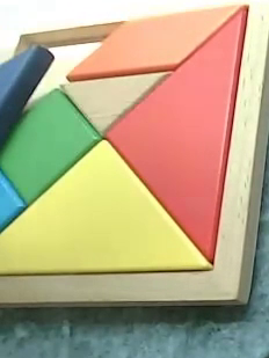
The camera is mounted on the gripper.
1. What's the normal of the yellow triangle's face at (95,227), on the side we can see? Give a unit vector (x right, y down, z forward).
[-0.57, -0.38, -0.73]
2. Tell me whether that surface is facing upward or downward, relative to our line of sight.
Up
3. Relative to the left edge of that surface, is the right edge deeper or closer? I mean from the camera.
Closer
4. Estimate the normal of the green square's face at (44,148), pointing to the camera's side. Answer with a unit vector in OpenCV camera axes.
[-0.57, -0.39, -0.72]
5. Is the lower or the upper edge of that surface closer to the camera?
Lower
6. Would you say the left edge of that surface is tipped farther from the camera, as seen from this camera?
Yes
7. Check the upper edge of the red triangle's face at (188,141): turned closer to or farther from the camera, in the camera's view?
Farther
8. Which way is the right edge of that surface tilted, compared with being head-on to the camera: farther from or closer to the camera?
Closer
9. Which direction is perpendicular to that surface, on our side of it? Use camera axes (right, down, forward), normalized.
[-0.57, -0.38, -0.73]
